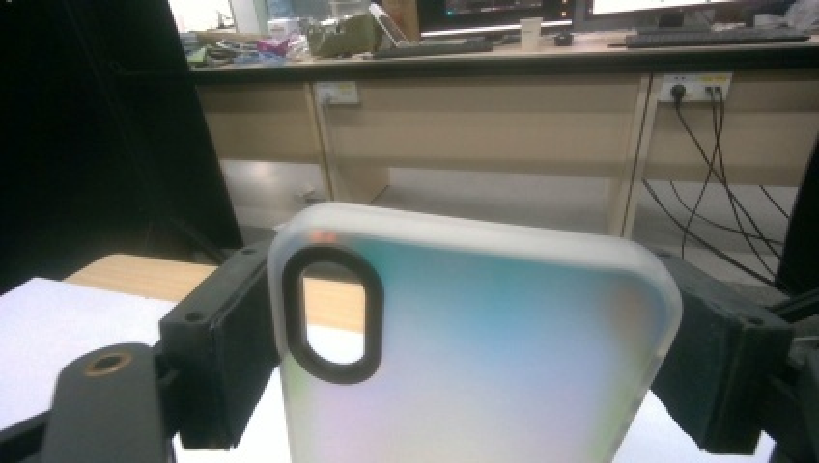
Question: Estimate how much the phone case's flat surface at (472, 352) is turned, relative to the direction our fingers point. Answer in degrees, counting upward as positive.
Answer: -6

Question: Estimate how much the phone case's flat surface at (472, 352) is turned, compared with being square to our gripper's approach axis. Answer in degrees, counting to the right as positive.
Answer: -7

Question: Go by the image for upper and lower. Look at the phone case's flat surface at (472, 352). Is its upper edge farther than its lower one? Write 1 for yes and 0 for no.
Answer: 0

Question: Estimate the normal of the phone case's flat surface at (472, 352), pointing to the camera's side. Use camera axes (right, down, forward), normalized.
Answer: (-0.12, 0.40, -0.91)

